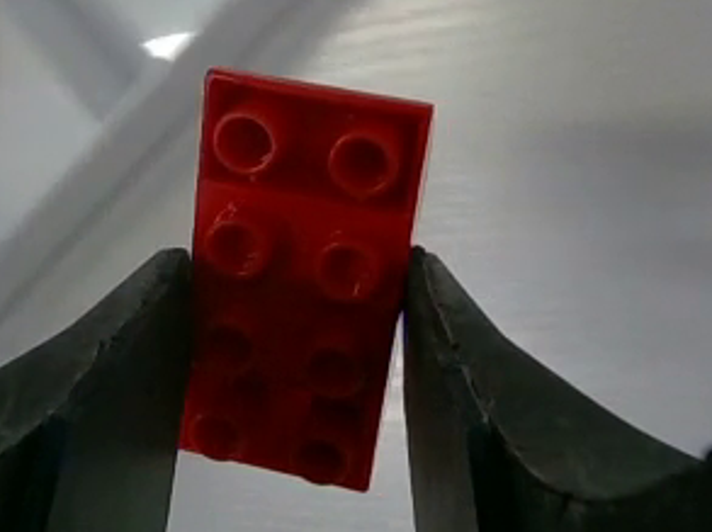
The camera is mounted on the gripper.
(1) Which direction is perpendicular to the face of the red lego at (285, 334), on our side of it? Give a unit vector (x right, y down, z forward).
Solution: (-0.04, 0.40, -0.92)
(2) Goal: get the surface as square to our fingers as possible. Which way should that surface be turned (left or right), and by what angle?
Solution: turn it right by 3°
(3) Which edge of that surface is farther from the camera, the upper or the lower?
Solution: the lower edge
